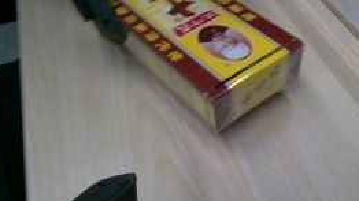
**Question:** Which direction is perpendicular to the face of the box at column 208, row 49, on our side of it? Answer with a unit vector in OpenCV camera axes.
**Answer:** [-0.21, -0.64, -0.74]

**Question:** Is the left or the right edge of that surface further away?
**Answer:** Left.

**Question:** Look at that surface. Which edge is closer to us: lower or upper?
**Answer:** Lower.

